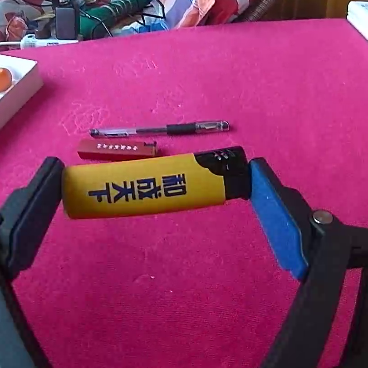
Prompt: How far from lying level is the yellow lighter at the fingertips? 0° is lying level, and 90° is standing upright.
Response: 2°.

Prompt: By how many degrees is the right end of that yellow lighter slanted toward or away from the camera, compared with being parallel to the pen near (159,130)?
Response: 9° away.

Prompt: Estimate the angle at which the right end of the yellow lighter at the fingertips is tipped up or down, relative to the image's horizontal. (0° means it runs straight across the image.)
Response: 8° up.

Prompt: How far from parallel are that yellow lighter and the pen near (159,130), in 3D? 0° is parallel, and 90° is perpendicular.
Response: 12°.

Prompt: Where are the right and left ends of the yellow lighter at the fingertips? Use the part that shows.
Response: (249,168) and (61,195)

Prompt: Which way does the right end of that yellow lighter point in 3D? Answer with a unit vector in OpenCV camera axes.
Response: [0.98, -0.16, 0.08]

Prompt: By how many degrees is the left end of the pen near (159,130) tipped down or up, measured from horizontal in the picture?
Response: 3° down.

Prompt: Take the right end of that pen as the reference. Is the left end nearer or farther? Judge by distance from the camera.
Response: Farther.

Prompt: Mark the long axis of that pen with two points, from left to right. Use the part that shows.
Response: (90,133) and (229,125)

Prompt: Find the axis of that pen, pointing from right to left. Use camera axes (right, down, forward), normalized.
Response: [-1.00, 0.04, 0.09]

